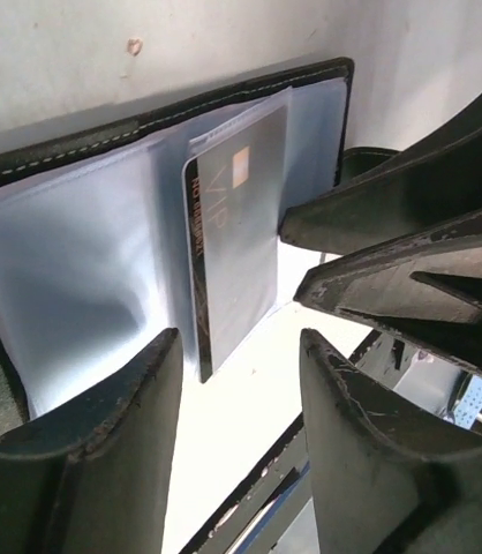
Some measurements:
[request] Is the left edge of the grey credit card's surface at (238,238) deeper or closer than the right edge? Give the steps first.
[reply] Normal (right, down, forward): [0.82, 0.35, -0.46]
Result: closer
